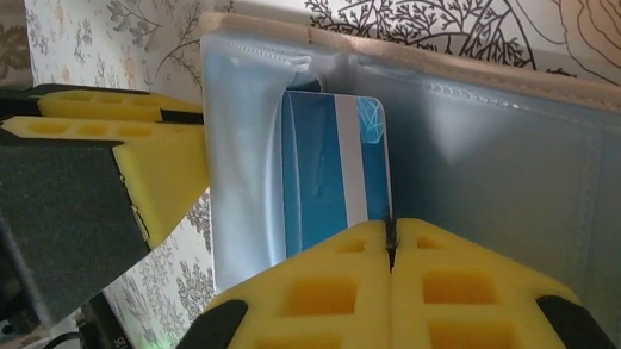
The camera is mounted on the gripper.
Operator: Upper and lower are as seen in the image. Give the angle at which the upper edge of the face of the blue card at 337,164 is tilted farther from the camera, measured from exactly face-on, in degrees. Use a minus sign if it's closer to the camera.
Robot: -14
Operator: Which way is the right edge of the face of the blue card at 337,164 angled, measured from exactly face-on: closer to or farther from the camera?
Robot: closer
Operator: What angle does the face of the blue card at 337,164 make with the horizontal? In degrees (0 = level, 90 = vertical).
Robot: 15°
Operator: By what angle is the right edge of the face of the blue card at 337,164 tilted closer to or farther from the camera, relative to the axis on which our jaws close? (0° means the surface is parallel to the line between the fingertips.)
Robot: closer by 30°
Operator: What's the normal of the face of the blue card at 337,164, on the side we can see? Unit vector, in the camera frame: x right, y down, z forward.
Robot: x=-0.63, y=0.21, z=-0.75
